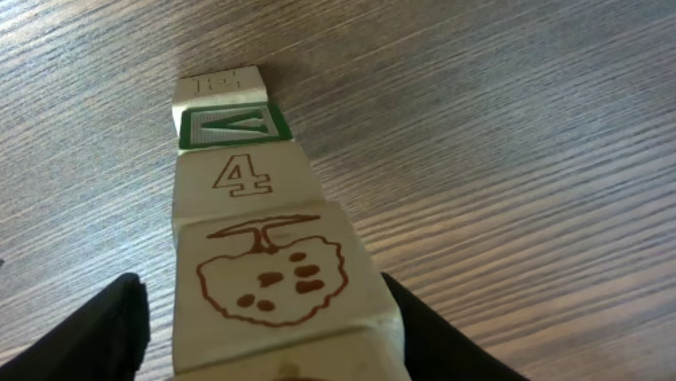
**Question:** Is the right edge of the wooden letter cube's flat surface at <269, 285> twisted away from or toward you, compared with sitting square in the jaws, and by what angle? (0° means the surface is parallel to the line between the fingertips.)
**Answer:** 5 degrees toward

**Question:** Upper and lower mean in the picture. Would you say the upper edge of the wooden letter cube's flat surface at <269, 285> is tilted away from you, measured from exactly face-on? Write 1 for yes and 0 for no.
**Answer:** 1

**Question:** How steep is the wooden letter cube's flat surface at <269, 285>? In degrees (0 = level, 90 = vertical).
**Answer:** 86 degrees

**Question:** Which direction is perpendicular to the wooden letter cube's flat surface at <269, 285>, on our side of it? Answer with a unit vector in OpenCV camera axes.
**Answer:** [0.02, -0.80, -0.59]

